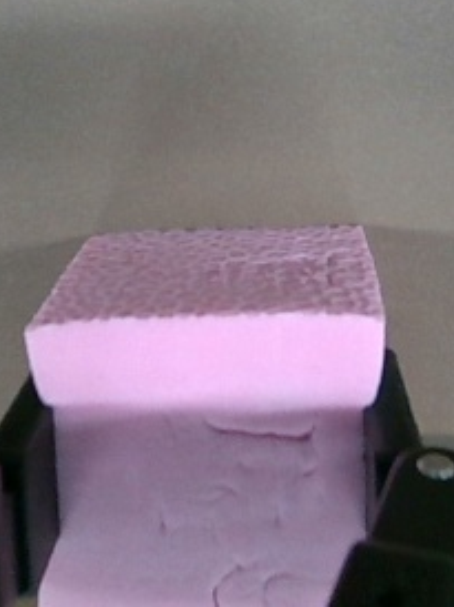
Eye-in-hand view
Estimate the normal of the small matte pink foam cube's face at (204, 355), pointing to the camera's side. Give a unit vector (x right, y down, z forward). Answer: [-0.07, 0.24, -0.97]
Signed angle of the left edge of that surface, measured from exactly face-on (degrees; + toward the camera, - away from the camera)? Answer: -5
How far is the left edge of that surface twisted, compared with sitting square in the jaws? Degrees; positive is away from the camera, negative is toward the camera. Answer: 1
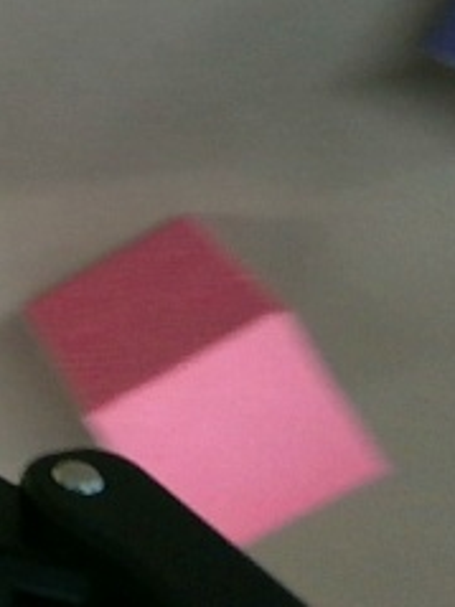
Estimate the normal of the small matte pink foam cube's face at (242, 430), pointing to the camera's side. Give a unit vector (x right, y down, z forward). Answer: [0.40, 0.46, -0.79]
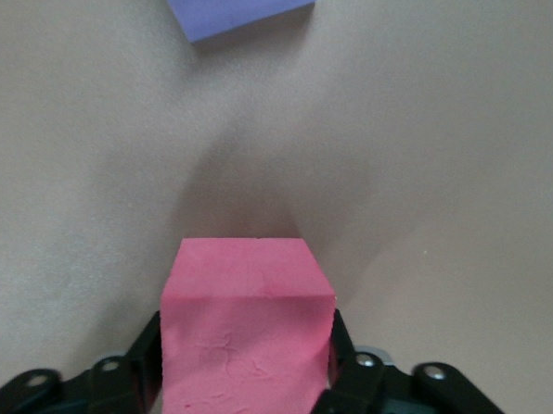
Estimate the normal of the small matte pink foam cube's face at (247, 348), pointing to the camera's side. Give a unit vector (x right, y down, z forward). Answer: [0.14, 0.20, -0.97]
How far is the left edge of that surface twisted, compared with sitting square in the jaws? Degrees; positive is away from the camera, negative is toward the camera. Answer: -7
